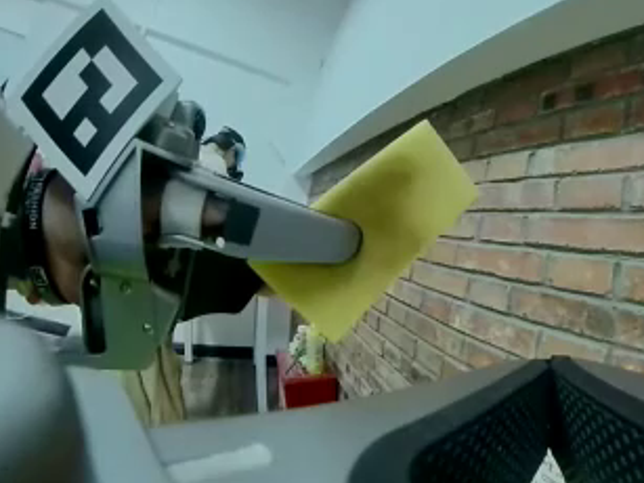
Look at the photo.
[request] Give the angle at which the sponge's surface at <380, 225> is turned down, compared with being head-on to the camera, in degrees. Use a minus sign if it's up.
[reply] -5
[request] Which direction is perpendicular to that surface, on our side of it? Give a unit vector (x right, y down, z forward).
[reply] x=-0.07, y=-0.05, z=-1.00
